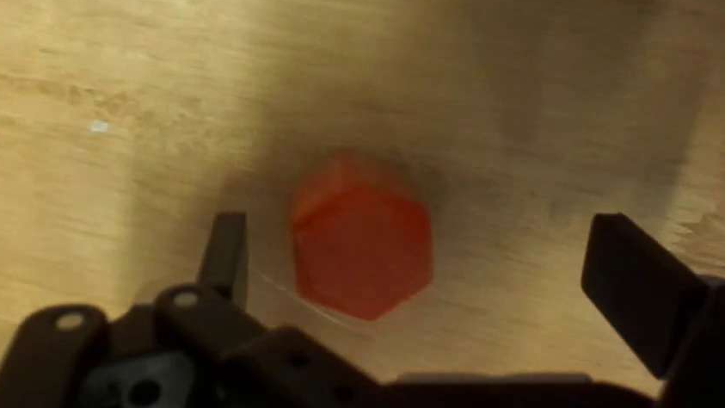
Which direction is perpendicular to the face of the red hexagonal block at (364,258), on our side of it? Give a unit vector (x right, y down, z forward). (0.11, 0.38, -0.92)
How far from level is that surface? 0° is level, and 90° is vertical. 2°
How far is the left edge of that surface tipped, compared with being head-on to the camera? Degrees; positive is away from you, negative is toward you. -7
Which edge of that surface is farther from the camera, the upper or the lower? the lower edge
